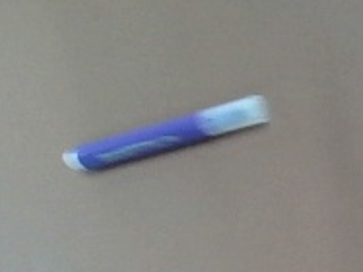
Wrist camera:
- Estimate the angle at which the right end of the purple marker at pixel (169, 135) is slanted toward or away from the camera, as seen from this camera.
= toward the camera by 33°
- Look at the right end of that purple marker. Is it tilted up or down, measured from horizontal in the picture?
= up
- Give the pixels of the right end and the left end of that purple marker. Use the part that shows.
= (266, 107) and (65, 164)
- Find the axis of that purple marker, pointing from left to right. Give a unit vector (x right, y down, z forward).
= [0.81, -0.25, -0.53]
